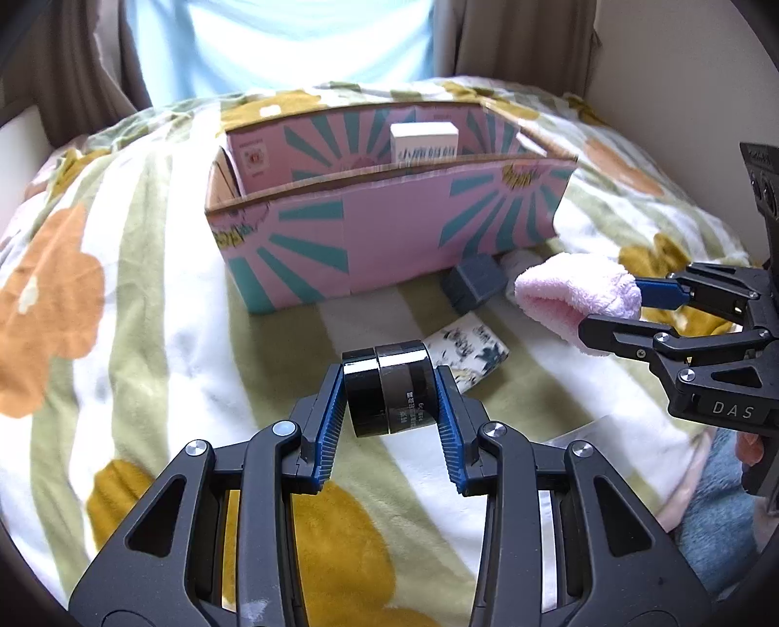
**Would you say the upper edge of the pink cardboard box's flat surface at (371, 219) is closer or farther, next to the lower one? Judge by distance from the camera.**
Closer

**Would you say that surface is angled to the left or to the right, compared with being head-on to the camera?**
Right

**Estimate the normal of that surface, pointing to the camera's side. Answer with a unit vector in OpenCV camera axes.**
x=0.37, y=0.76, z=-0.54

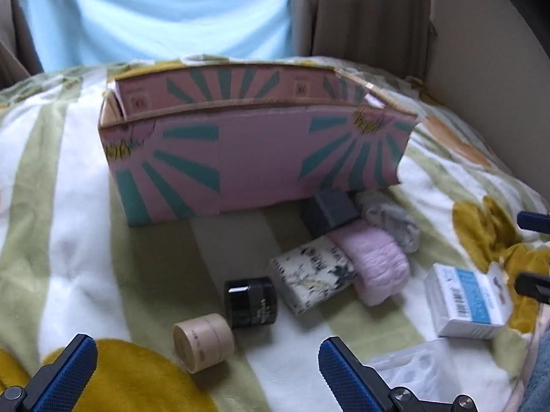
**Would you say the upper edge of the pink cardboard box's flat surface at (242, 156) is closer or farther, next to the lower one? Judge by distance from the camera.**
Closer

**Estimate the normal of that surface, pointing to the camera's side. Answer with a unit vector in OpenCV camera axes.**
x=0.39, y=0.63, z=-0.67

